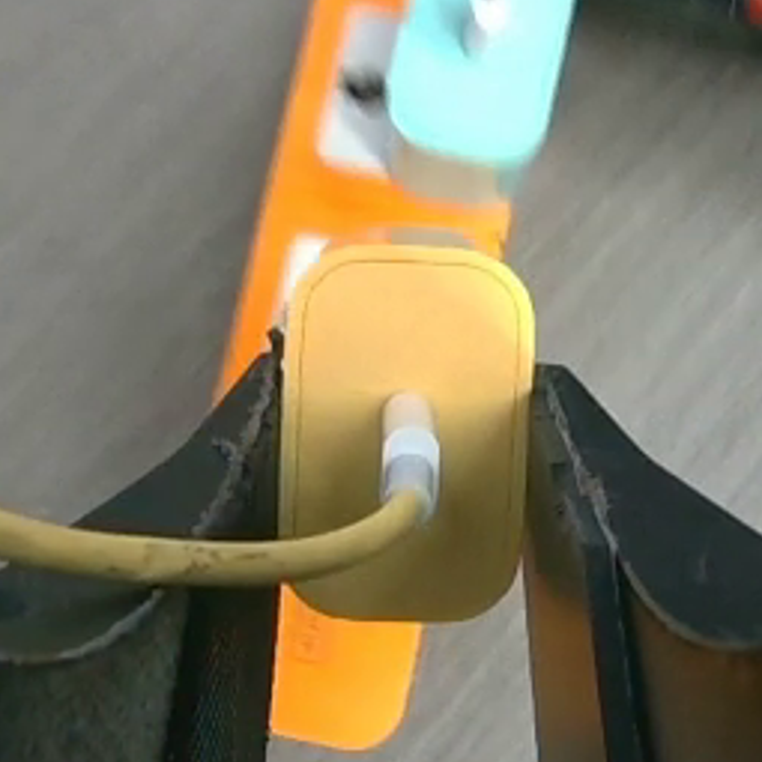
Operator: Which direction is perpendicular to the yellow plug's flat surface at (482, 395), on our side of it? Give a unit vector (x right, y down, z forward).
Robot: [0.01, 0.15, -0.99]
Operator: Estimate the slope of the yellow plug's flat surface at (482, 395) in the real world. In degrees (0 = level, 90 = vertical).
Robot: 11 degrees
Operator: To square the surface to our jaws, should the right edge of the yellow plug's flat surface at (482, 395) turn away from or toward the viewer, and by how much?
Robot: Turn it toward the viewer by 3 degrees
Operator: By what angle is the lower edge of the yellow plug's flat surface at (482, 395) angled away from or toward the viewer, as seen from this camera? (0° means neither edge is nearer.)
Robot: Away by 9 degrees
